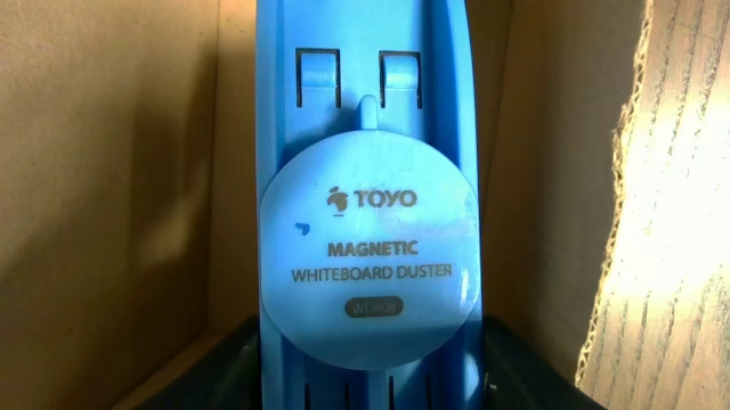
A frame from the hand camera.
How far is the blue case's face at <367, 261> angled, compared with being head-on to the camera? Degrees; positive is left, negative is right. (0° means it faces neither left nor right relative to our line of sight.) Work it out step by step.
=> Normal (right, down, forward): (0.06, -0.02, -1.00)
Result: -4
